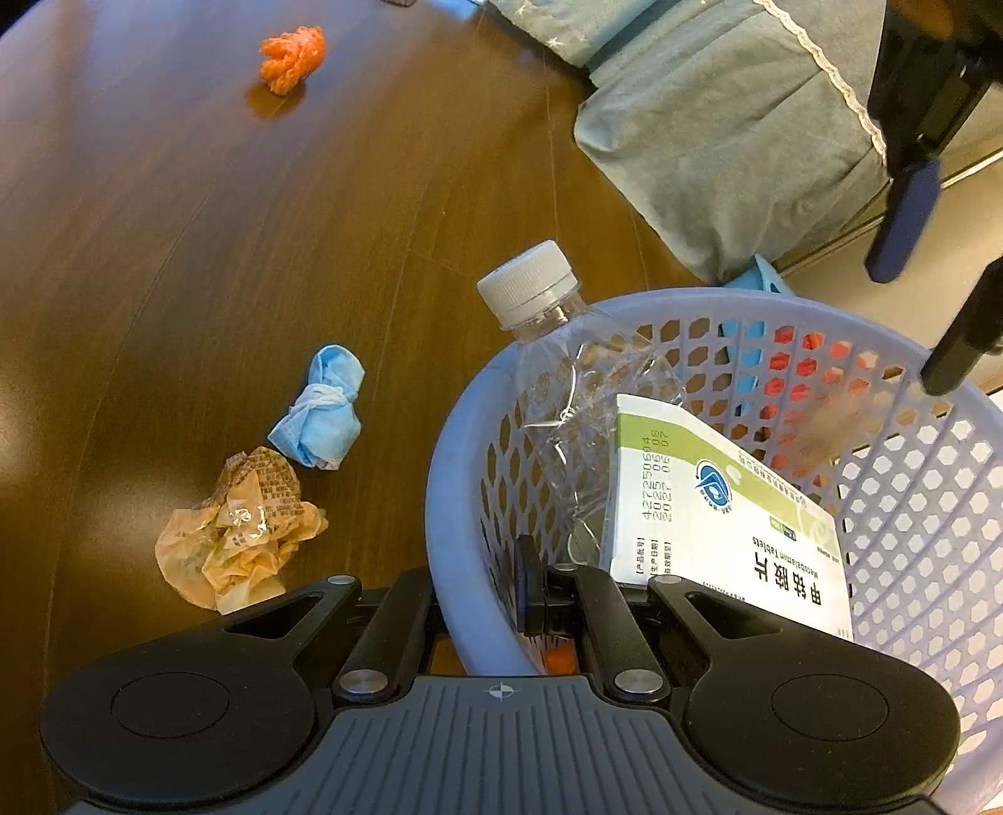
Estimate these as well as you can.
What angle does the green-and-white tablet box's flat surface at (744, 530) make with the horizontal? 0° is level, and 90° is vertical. 13 degrees
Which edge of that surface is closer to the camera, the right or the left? Left
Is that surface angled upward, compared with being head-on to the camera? Yes
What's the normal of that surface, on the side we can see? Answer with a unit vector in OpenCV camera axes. (0.38, -0.49, -0.78)
